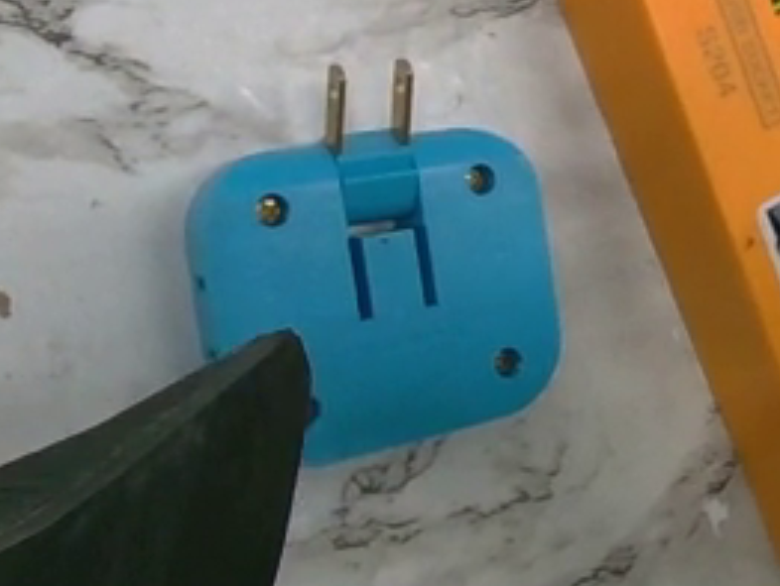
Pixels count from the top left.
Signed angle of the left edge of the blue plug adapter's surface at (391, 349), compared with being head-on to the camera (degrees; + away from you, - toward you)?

-19

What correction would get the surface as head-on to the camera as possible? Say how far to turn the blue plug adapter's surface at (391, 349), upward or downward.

Turn it upward by 5 deg

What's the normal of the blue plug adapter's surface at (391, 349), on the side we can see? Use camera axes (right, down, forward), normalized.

x=0.33, y=0.03, z=-0.94

